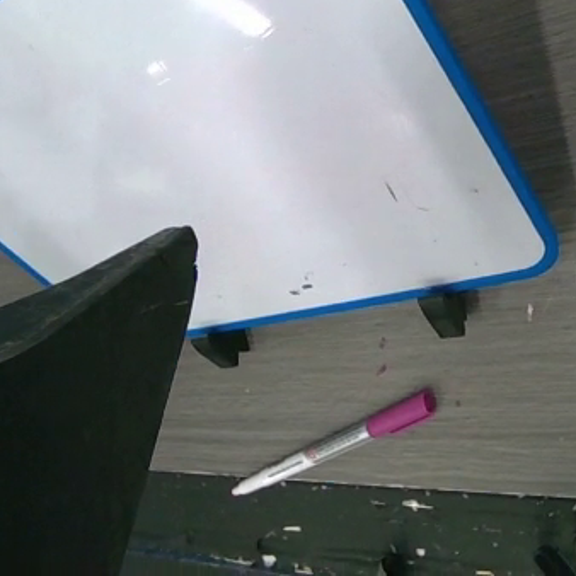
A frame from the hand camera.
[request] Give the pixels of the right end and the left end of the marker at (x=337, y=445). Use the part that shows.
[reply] (x=435, y=400) and (x=232, y=492)
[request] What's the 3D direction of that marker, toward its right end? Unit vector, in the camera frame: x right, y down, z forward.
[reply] (0.65, -0.41, -0.64)
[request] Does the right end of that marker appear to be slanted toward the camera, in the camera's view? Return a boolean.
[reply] true
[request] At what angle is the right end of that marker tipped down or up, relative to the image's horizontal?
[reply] up by 24 degrees
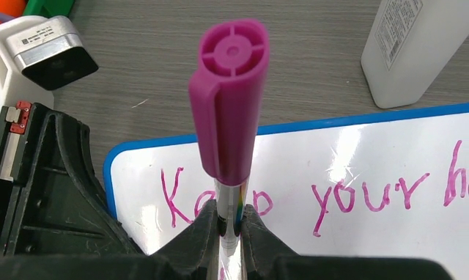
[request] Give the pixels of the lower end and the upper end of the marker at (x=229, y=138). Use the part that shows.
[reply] (x=229, y=248) and (x=230, y=17)
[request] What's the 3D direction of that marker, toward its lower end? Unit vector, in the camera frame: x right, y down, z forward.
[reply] (-0.02, 0.59, 0.80)
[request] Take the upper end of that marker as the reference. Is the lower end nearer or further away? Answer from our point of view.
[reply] further away
